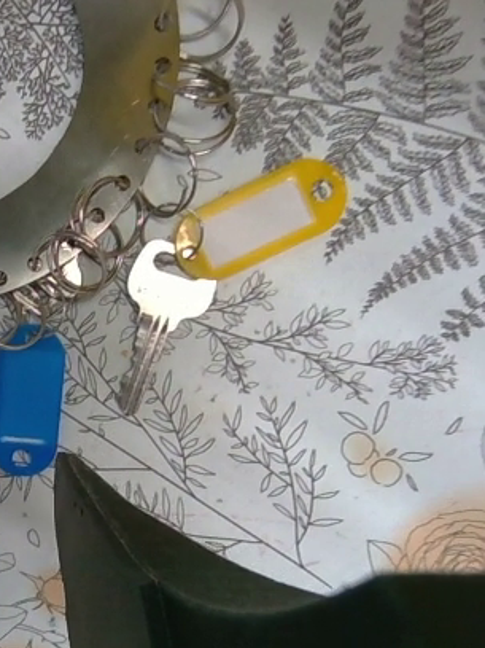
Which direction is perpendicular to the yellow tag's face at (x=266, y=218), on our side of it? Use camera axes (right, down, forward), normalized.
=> x=0.21, y=0.02, z=-0.98
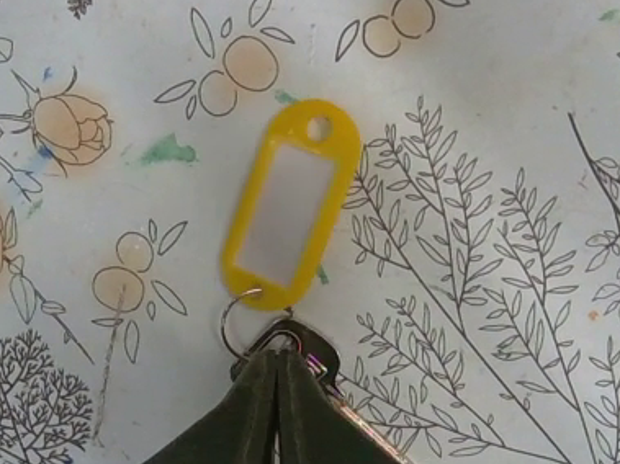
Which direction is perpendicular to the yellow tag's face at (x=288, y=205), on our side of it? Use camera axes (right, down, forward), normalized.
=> x=-0.03, y=0.10, z=-0.99
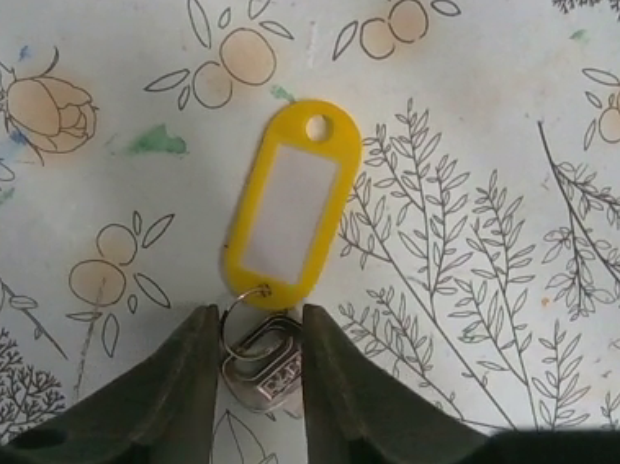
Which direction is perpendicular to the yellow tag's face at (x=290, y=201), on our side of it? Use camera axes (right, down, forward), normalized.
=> x=0.19, y=0.24, z=-0.95
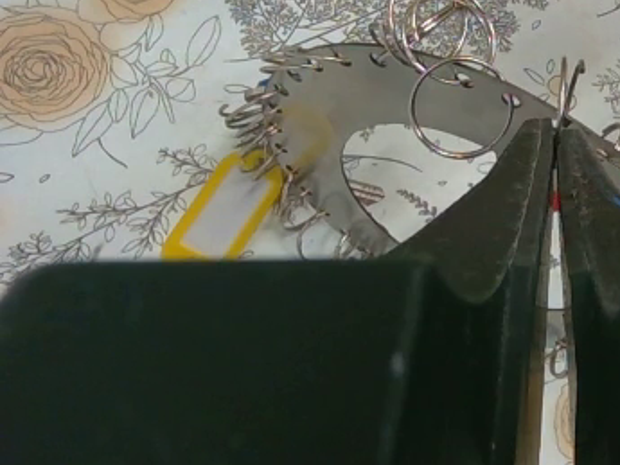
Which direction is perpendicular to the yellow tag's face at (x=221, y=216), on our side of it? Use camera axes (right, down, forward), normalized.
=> x=0.11, y=-0.04, z=-0.99
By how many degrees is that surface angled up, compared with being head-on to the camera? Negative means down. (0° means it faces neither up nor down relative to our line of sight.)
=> 4
